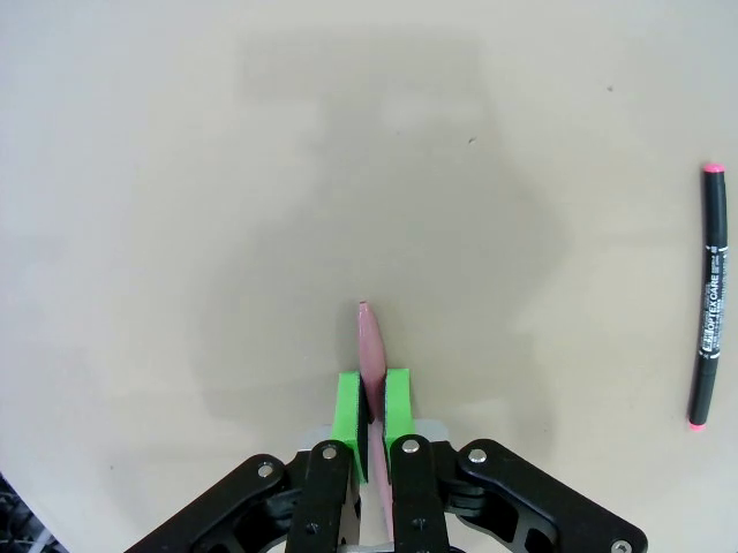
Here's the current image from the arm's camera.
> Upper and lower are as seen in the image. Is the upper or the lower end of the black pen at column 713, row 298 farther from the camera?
Lower.
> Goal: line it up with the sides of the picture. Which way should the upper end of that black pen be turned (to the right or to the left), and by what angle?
Turn it left by 4°.
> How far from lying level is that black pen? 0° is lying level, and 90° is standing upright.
0°.
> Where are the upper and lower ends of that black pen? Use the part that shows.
column 712, row 164 and column 693, row 430
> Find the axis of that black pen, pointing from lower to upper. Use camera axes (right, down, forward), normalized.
(-0.26, -0.92, -0.29)
